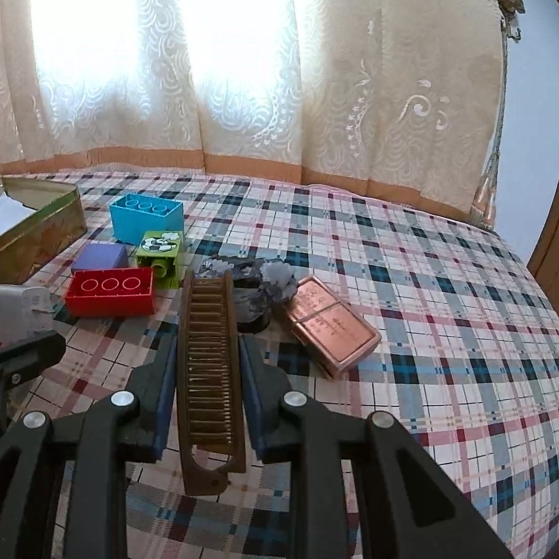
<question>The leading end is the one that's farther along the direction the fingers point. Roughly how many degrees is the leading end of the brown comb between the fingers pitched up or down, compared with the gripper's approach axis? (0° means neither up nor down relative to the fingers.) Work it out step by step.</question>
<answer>Ends: upper (207,270); lower (212,499)
Axis, lower to upper (right, down, forward): x=-0.18, y=-0.75, z=0.63
Fingers: x=-0.24, y=-0.30, z=0.92
Result: 31 deg up.</answer>
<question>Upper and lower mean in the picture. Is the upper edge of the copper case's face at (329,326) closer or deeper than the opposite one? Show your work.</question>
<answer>Normal (right, down, forward): x=0.07, y=-0.73, z=-0.68
Result: Deeper.</answer>
